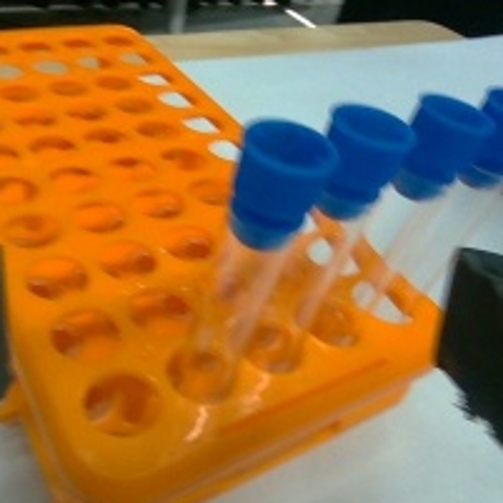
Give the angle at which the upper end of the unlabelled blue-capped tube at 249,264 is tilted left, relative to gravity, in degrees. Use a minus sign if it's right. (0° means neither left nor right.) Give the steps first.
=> Ends: upper 297,124; lower 201,402
Axis, lower to upper (right, down, forward): (0.21, -0.62, -0.75)
Up: (0.22, -0.73, -0.64)
Result: -1
